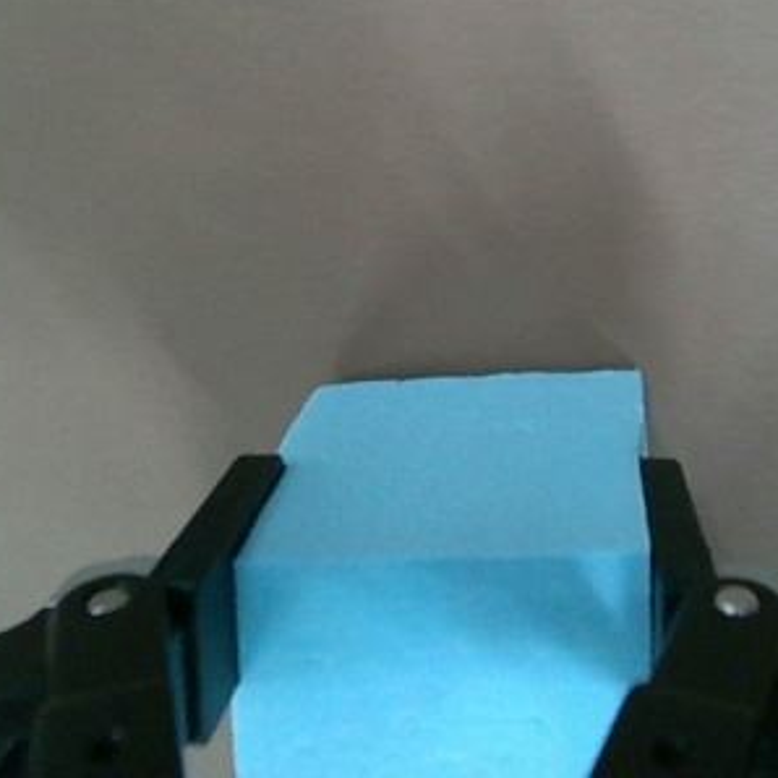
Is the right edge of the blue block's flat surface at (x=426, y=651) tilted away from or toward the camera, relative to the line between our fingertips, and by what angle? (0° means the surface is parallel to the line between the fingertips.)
Toward by 3 deg

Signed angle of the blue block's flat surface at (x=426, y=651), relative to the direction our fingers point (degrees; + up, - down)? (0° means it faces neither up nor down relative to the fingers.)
-1

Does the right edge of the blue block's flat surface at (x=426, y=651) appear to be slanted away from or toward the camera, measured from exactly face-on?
Toward

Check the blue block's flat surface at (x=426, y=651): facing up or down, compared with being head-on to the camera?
Down

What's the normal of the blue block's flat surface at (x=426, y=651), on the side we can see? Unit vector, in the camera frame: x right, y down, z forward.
x=-0.17, y=0.32, z=-0.93

